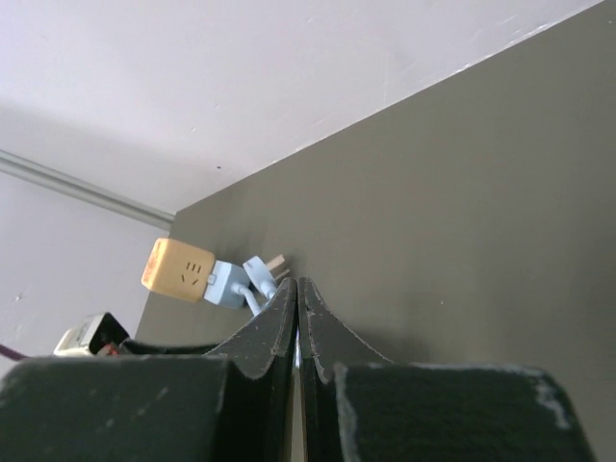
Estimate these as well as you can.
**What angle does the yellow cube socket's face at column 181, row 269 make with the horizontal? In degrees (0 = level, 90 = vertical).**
87°

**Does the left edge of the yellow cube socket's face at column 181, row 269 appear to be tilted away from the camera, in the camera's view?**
no

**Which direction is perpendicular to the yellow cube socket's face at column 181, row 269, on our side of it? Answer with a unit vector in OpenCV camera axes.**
(0.56, -0.17, -0.81)

